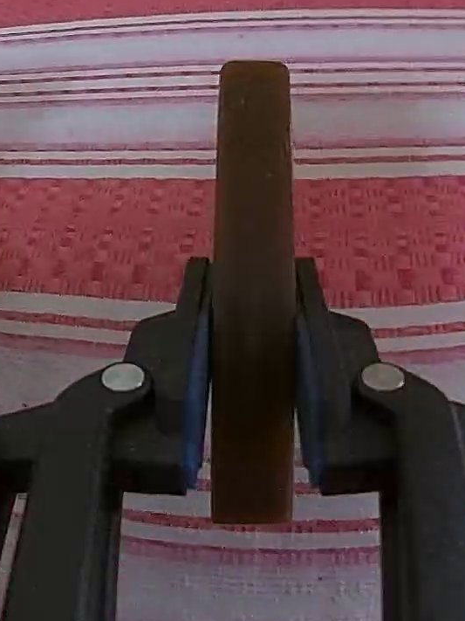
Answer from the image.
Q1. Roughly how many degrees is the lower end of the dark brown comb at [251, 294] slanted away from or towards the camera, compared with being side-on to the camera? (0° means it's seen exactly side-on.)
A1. Towards by 4°

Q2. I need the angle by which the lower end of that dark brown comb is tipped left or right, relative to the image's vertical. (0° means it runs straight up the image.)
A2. Left by 1°

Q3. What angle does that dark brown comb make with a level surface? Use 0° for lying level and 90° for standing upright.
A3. 26°

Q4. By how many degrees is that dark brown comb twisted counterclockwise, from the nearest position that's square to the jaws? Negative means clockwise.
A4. -1

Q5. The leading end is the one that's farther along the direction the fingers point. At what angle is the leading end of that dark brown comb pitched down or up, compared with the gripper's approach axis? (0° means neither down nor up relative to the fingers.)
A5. Up by 55°

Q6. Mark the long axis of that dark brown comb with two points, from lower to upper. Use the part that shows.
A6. [249, 524] and [253, 60]

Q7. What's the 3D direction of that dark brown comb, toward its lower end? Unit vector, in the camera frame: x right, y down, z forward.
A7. (-0.02, 1.00, -0.03)

